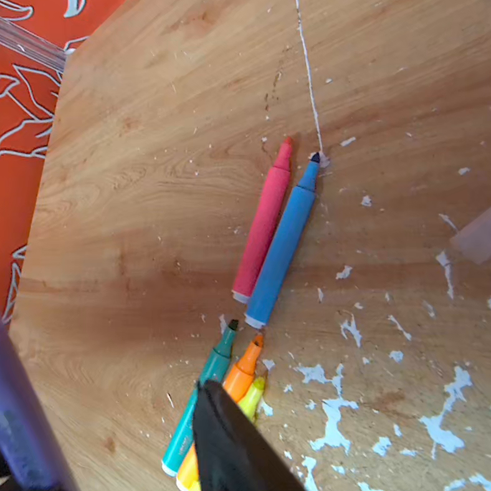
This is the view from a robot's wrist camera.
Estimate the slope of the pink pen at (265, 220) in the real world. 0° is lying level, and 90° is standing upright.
0°
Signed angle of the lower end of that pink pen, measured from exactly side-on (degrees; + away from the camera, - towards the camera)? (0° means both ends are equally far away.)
-4
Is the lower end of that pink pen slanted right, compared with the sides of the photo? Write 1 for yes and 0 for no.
0
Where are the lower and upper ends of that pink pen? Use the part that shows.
(240, 301) and (291, 138)
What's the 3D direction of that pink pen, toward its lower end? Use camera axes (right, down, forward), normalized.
[-0.33, 0.95, -0.01]
